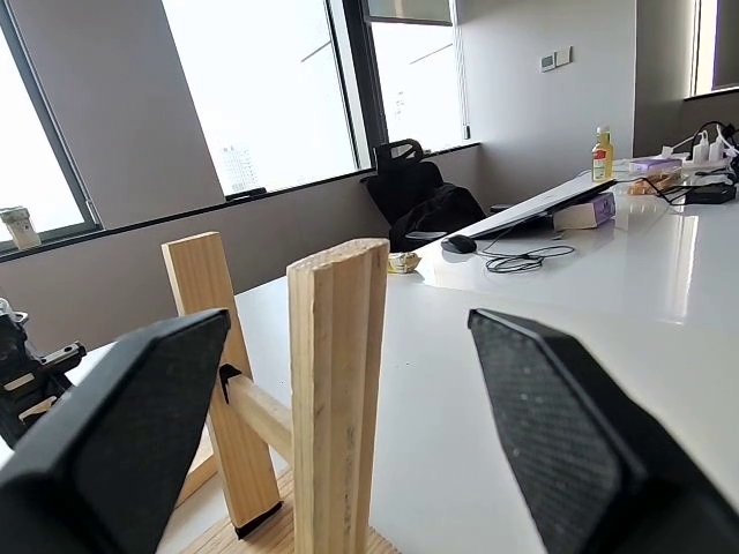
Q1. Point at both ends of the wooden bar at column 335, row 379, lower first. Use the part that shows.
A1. column 330, row 553 and column 339, row 238

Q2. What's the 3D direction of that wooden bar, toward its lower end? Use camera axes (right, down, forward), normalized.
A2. [-0.06, 0.95, 0.30]

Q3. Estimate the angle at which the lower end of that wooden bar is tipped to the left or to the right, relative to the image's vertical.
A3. To the left by 2°.

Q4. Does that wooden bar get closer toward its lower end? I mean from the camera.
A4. No.

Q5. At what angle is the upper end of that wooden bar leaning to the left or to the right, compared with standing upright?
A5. To the right by 14°.

